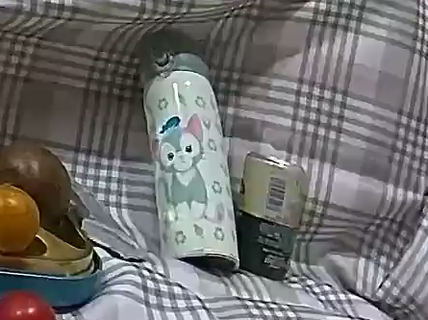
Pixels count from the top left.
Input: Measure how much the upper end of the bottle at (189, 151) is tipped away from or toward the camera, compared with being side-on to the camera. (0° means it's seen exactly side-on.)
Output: 26° away
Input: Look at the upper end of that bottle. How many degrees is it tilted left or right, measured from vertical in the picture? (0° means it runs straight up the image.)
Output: 8° left
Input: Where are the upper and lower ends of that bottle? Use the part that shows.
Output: (166, 31) and (201, 273)
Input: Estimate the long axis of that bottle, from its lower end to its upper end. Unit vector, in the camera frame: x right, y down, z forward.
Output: x=-0.10, y=-0.91, z=0.41
